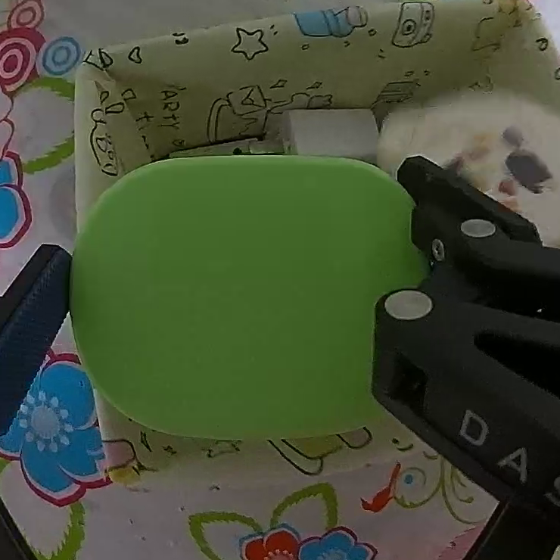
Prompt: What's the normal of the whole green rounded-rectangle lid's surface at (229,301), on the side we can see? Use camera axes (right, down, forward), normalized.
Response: [0.06, 0.09, -0.99]

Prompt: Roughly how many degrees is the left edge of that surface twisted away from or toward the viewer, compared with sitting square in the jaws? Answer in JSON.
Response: {"direction": "away", "degrees": 1}

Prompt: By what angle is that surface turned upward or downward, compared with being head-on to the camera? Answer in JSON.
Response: {"direction": "down", "degrees": 8}

